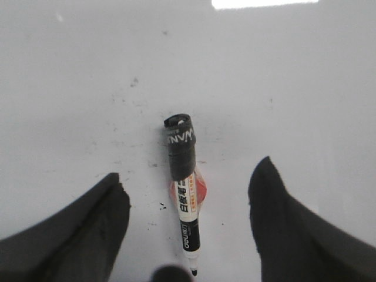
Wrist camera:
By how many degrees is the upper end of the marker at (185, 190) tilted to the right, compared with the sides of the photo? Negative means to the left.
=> -6
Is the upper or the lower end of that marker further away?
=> The lower end.
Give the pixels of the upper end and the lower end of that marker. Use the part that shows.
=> (177, 114) and (195, 275)
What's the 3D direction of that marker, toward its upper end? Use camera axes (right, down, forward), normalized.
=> x=-0.09, y=-0.91, z=-0.41
